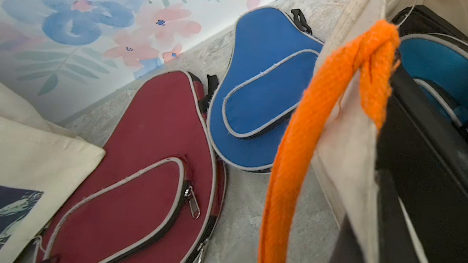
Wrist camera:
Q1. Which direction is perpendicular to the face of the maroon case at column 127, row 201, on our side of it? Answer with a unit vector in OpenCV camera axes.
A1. (-0.51, -0.47, -0.72)

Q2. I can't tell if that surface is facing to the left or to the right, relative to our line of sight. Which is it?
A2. left

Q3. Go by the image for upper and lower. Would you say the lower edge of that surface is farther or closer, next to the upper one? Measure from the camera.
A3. closer

